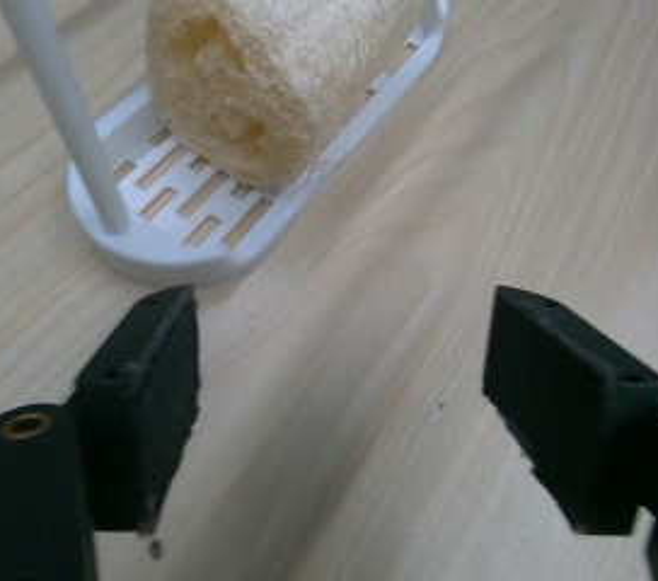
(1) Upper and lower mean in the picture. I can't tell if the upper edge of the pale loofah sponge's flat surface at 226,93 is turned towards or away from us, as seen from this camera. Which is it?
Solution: Towards
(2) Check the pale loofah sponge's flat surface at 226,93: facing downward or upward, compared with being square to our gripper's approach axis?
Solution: Down
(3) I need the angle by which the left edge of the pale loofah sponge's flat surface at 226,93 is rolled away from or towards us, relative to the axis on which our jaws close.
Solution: Away by 31 degrees
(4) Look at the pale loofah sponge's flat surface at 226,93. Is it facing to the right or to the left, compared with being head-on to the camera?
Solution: Left
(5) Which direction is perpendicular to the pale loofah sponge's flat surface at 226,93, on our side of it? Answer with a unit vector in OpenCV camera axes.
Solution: [-0.48, 0.69, -0.54]
